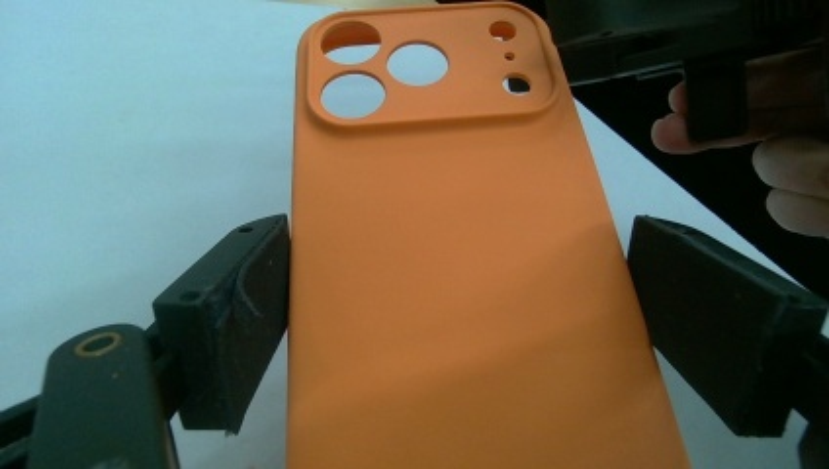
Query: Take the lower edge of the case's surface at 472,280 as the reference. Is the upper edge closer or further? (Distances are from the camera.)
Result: further
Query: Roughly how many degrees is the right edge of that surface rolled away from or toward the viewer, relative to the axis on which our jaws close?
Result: 0 deg
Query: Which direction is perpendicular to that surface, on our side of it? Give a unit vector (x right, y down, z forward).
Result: (0.01, -0.38, -0.93)
